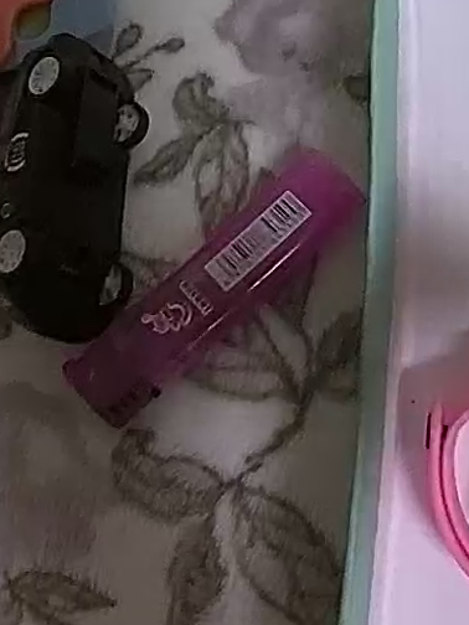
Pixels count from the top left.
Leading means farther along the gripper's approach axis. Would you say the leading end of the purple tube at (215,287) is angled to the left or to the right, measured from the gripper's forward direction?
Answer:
right
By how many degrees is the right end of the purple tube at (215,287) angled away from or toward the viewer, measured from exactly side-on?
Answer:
1° toward
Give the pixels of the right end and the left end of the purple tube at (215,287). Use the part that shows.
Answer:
(339,168) and (87,401)
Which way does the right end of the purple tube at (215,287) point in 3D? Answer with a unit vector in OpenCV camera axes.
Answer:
[0.72, -0.69, -0.03]
